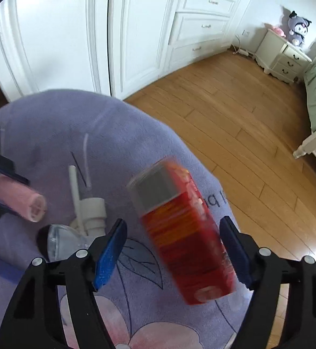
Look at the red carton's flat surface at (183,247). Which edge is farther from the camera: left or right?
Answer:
Left
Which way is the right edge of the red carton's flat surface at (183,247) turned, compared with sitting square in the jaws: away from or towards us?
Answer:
Towards
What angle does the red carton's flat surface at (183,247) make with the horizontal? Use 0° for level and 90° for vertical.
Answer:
29°
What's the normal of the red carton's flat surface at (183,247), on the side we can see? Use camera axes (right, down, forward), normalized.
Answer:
(-0.34, -0.15, -0.93)
